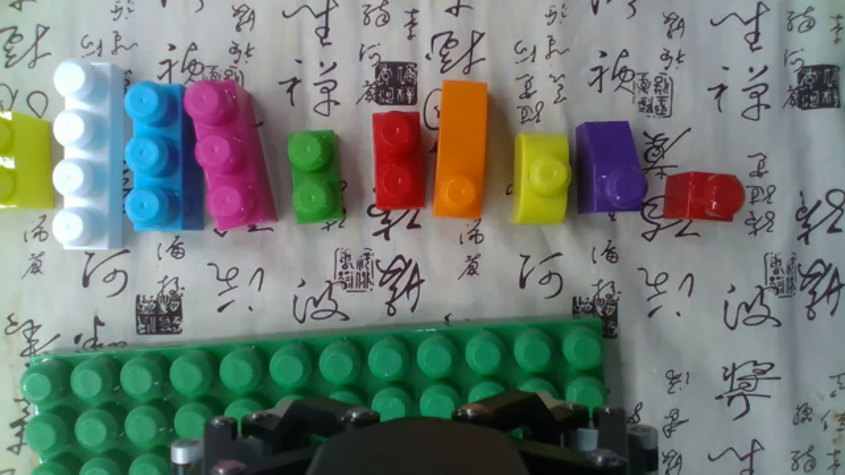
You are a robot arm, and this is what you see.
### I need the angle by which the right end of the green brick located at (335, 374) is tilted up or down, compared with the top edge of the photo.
6 degrees up

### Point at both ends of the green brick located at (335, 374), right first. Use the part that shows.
(604, 345) and (21, 408)

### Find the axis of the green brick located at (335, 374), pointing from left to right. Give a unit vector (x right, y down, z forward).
x=0.99, y=-0.11, z=-0.01

